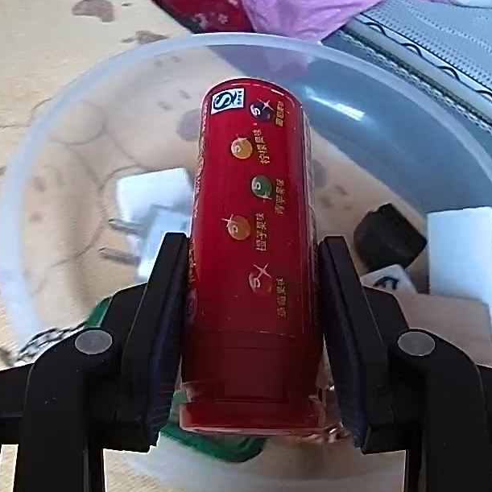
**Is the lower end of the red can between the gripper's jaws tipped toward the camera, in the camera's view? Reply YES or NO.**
YES

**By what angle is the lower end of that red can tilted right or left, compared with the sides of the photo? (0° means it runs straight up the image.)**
left by 1°

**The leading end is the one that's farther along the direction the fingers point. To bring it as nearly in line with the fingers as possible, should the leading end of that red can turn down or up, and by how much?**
turn it down by 38°

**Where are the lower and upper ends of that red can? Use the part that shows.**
(x=252, y=434) and (x=256, y=78)

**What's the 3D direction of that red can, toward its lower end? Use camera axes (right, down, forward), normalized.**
[-0.02, 0.92, -0.38]

